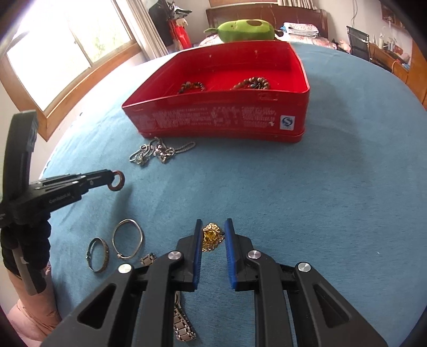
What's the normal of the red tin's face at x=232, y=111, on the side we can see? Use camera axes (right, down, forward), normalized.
(-0.27, 0.83, -0.49)
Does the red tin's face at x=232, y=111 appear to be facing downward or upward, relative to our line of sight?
Downward.
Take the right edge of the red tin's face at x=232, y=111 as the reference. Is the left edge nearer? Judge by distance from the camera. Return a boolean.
False
